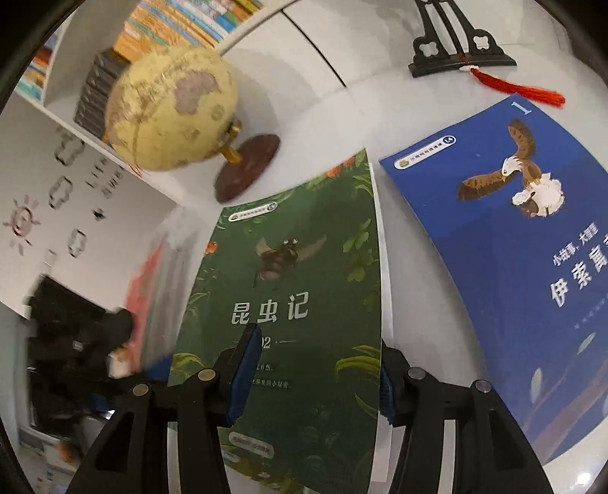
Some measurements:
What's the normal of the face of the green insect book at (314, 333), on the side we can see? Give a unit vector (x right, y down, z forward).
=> (-0.50, -0.50, -0.70)
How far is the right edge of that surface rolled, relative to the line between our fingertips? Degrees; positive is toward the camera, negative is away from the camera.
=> 30
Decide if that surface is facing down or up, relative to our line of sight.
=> up
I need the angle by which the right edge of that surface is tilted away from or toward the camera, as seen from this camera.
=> 29° toward
